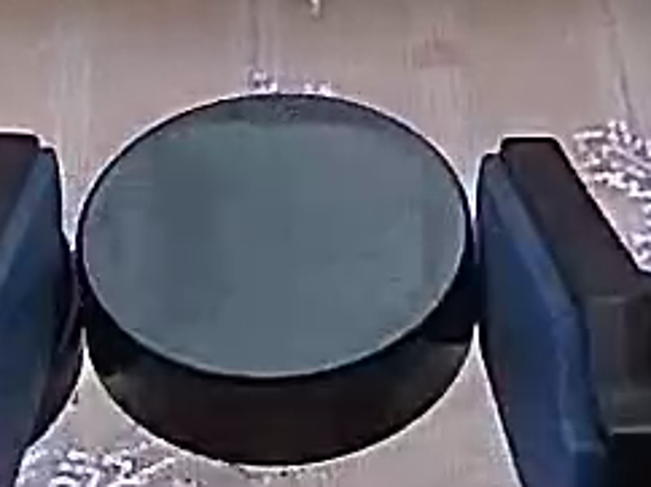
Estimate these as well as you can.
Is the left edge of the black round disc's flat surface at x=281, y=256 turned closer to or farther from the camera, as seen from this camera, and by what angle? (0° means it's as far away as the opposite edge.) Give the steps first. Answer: Normal (right, down, forward): x=-0.04, y=-0.64, z=-0.77
Result: Farther from the camera by 4°
